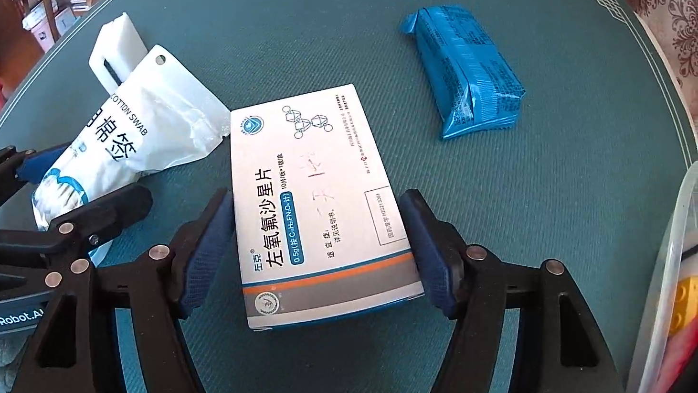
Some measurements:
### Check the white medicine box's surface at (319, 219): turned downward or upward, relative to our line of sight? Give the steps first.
Normal (right, down, forward): (-0.01, -0.39, -0.92)
Result: Upward.

